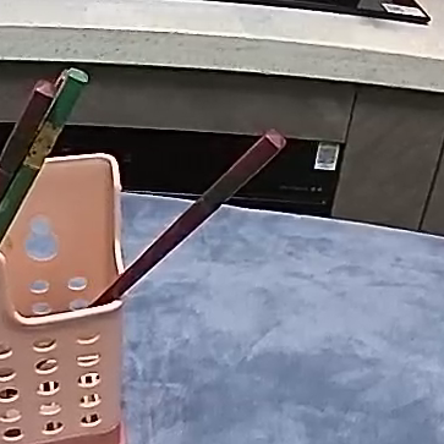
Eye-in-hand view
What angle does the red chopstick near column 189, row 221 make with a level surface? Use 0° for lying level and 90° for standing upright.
56°.

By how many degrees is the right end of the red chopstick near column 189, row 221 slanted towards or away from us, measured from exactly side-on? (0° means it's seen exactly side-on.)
41° towards.

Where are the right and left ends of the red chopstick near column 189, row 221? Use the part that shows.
column 281, row 134 and column 96, row 308

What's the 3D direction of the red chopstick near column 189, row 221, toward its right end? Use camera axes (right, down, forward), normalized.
[0.59, -0.52, -0.61]

